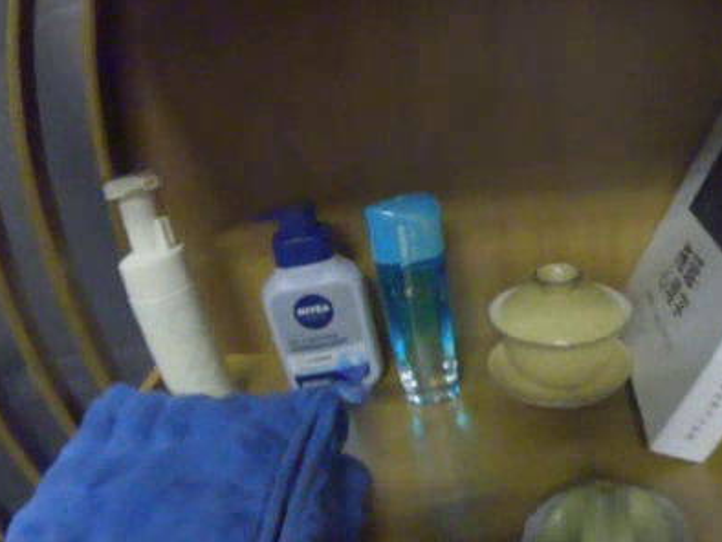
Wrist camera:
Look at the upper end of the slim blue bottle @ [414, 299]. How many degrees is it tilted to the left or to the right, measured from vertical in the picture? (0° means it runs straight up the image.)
9 deg left
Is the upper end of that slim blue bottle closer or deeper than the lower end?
closer
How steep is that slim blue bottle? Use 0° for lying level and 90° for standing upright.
87 deg
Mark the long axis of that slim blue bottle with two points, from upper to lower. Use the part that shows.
[400, 194] and [434, 404]
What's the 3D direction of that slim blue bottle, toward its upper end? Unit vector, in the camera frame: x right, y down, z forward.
[-0.16, -0.88, -0.44]
